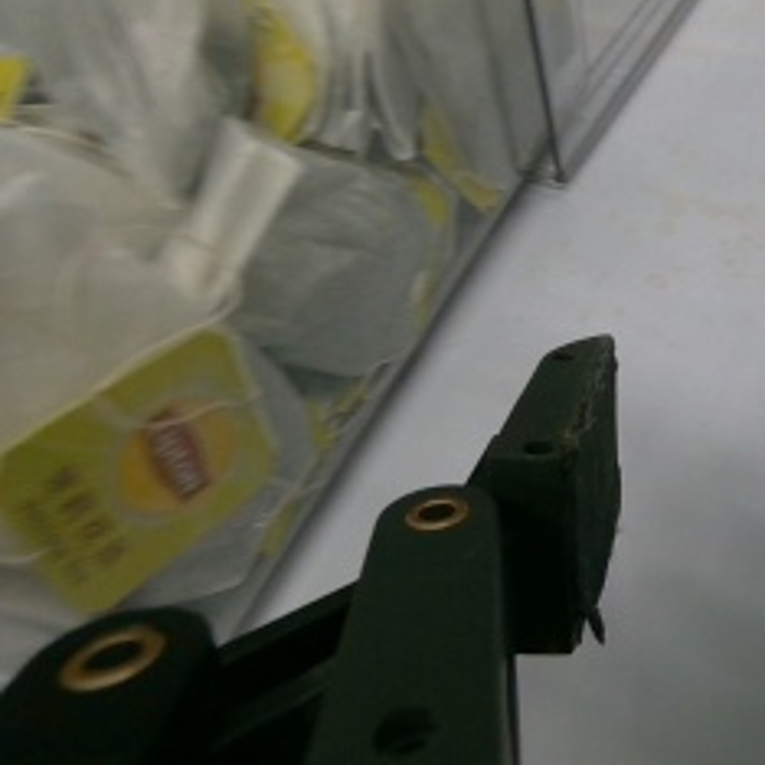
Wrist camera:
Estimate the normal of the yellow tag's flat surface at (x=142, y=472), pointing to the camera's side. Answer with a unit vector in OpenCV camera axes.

x=0.76, y=0.23, z=-0.60

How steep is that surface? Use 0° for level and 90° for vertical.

86 degrees

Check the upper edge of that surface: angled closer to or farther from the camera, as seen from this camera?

closer to the camera

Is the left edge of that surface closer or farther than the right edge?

closer

